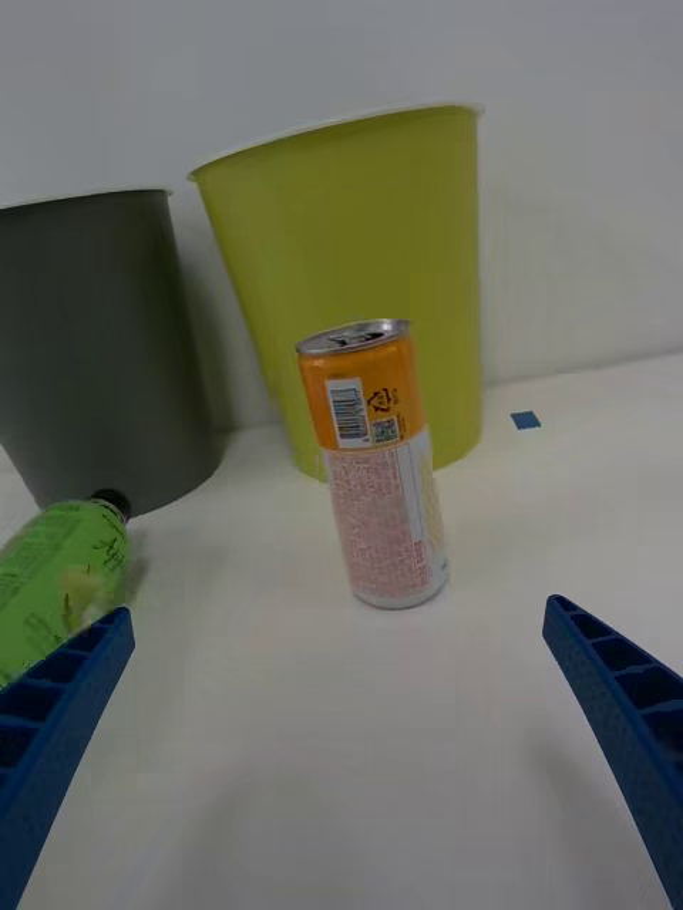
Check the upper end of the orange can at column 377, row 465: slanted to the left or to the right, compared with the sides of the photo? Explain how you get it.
Ends: upper column 351, row 324; lower column 404, row 607
Result: left

